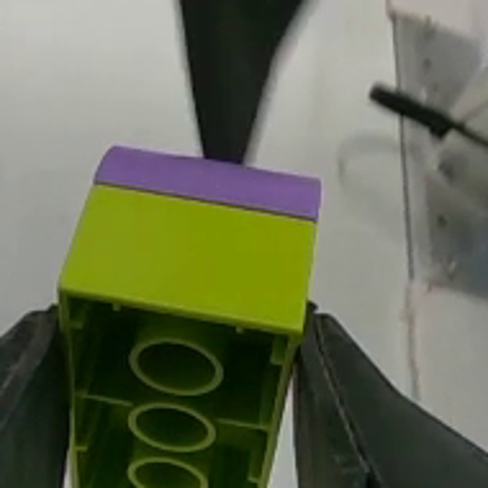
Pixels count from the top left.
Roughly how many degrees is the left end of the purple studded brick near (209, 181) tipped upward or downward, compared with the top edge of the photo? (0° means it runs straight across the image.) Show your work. Ends: left (98, 162); right (320, 200)
Result: 10 degrees upward
